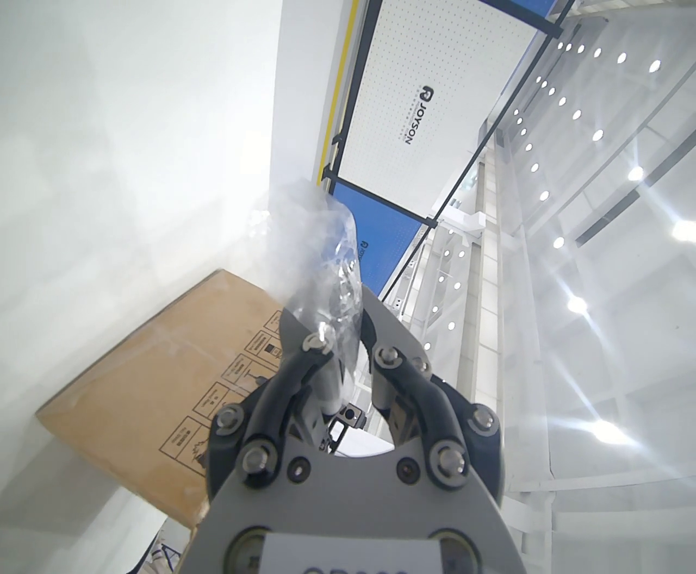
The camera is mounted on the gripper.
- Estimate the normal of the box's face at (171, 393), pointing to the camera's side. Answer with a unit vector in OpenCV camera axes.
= (0.29, -0.66, -0.69)
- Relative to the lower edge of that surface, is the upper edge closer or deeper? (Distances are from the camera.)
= deeper
